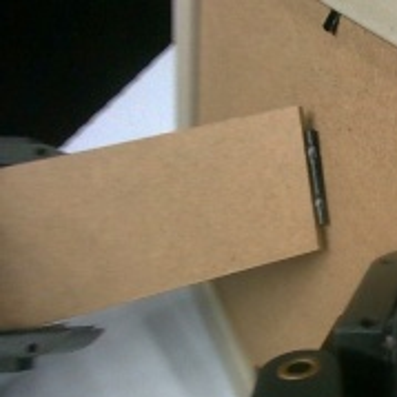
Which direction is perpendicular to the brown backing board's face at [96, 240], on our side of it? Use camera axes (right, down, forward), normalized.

x=-0.60, y=0.03, z=-0.80

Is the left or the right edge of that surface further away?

left

